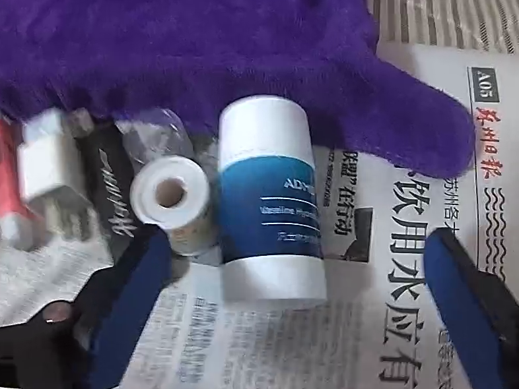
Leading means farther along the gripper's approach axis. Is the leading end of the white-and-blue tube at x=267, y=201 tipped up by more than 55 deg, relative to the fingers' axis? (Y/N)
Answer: N
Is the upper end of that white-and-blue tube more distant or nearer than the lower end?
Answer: more distant
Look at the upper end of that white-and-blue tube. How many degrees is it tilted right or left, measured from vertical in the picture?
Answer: 5 deg left
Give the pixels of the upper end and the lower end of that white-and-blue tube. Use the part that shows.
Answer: x=259, y=95 and x=277, y=307
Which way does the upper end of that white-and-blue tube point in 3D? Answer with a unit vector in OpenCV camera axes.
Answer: (-0.07, -0.92, 0.38)
